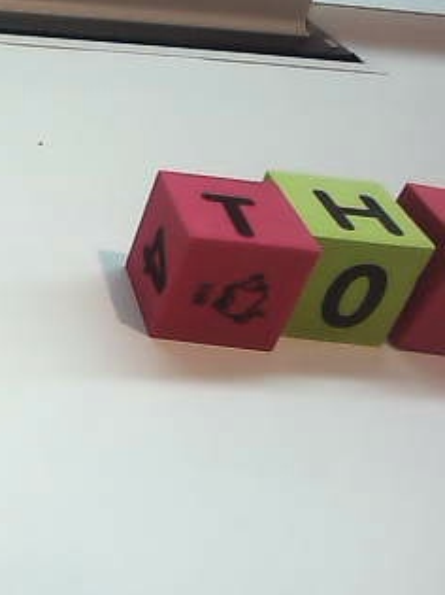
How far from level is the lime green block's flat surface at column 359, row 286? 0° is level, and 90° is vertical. 90°.
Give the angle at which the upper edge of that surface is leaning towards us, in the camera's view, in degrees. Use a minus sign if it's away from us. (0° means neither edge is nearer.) 39
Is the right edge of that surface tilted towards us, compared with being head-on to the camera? No.
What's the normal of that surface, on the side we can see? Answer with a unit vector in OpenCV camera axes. x=0.28, y=0.60, z=-0.75
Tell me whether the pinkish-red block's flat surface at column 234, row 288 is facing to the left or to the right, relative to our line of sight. Right.
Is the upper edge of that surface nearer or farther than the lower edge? Nearer.
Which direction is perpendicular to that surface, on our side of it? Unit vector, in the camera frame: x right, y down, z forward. x=0.26, y=0.60, z=-0.76
